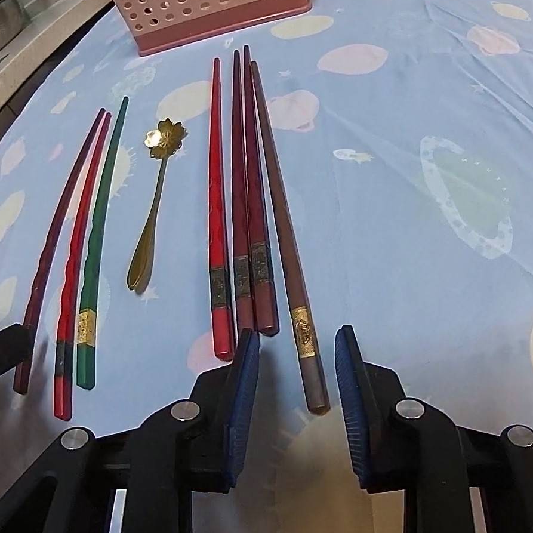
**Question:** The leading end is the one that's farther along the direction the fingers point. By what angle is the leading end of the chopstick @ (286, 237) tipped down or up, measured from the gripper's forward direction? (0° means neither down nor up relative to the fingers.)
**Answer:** up by 41 deg

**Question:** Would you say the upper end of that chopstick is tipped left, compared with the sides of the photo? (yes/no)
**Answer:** yes

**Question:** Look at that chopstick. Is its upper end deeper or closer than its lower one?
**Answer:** deeper

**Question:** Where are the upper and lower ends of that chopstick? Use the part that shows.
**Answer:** (253, 61) and (320, 414)

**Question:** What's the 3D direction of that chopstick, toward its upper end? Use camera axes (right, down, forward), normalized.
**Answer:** x=-0.12, y=-0.84, z=0.53

